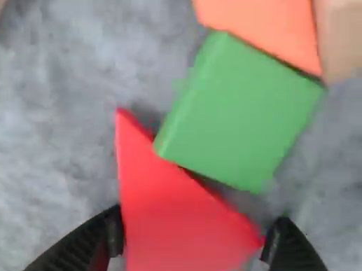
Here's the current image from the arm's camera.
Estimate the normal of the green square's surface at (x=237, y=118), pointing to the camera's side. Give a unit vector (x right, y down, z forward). x=0.22, y=0.37, z=-0.90
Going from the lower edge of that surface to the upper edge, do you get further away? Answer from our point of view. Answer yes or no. no
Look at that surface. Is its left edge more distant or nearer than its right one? nearer
